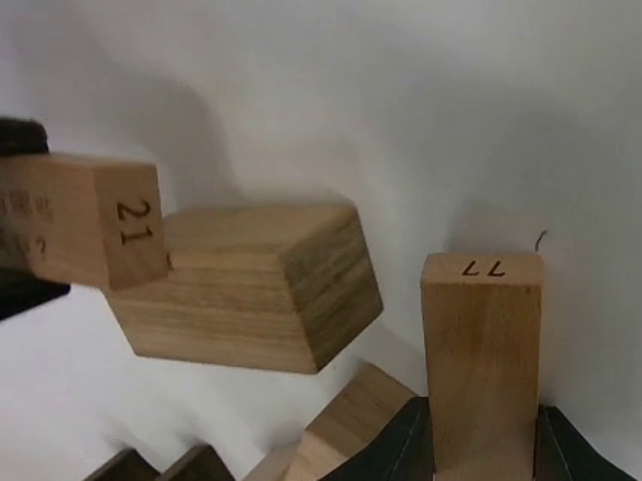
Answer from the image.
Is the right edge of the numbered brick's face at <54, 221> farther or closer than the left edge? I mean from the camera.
closer
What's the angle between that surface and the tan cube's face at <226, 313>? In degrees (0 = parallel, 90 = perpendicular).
15°
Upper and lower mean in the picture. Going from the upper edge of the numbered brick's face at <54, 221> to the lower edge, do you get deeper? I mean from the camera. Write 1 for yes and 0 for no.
1
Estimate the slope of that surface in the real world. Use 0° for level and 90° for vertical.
15°
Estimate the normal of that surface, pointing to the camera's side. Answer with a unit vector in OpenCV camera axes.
x=-0.54, y=0.16, z=-0.83
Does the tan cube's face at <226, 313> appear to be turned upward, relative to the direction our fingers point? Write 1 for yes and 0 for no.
1
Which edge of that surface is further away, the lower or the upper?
lower
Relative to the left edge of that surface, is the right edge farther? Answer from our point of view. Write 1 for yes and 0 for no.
0
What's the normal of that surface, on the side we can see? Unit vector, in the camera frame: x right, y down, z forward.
x=-0.56, y=0.40, z=-0.73
